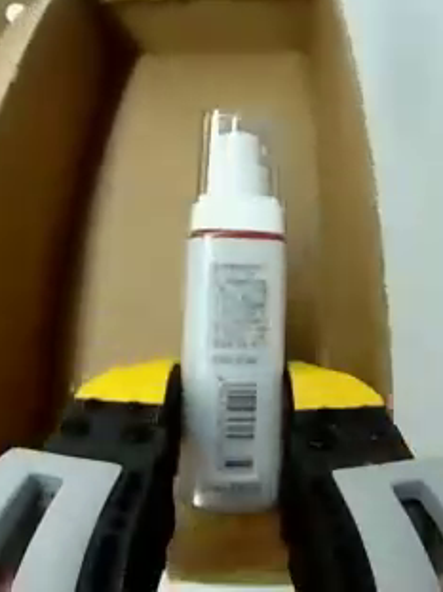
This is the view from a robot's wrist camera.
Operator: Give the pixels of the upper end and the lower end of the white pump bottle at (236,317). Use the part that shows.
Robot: (239,115) and (232,514)
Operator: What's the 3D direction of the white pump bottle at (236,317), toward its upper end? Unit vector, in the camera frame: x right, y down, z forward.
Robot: [0.02, -0.99, 0.11]
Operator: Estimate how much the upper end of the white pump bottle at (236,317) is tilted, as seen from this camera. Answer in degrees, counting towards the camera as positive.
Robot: -4
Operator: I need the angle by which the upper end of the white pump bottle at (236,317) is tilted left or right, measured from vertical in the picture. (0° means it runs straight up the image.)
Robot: 1° right
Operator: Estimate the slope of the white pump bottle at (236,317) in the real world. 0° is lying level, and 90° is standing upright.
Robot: 5°
